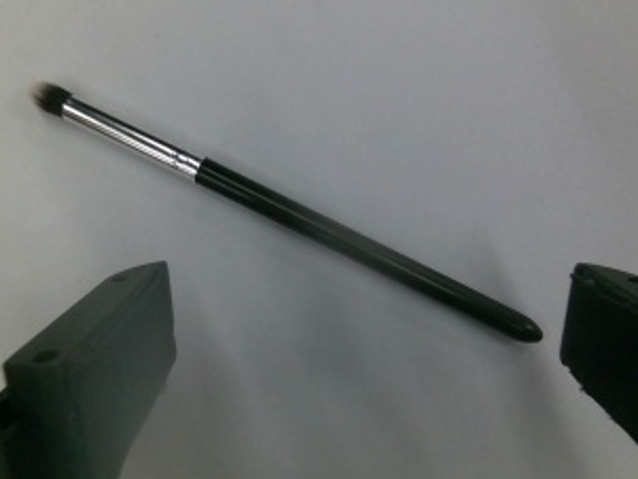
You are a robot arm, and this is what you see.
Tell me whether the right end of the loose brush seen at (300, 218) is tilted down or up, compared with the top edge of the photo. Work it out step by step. Ends: right (542, 335); left (34, 89)
Result: down
